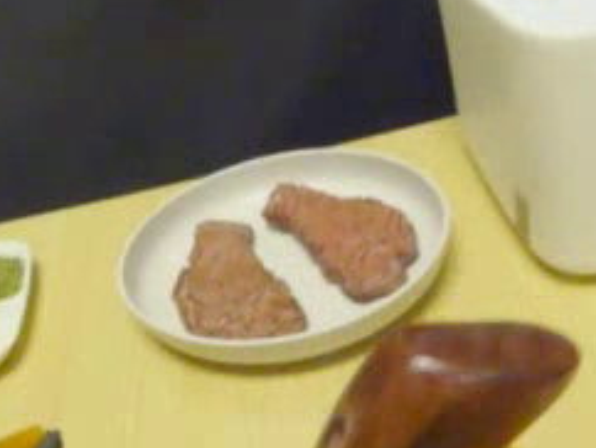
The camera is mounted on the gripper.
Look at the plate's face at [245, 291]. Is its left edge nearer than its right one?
No.

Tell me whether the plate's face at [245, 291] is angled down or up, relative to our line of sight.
Up.

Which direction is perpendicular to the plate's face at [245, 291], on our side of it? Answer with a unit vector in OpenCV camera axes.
x=-0.25, y=-0.77, z=-0.59

